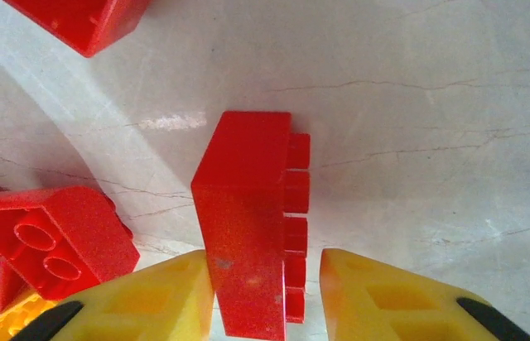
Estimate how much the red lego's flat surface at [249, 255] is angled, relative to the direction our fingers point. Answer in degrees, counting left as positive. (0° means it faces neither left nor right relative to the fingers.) 7
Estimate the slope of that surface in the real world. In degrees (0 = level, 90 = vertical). 0 degrees
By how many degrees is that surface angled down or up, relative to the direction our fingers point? Down by 8 degrees
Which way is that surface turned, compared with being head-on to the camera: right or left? Left
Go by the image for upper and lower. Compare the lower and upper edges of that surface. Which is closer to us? The upper edge
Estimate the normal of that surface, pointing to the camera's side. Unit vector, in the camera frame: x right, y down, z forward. (-0.11, 0.63, -0.77)
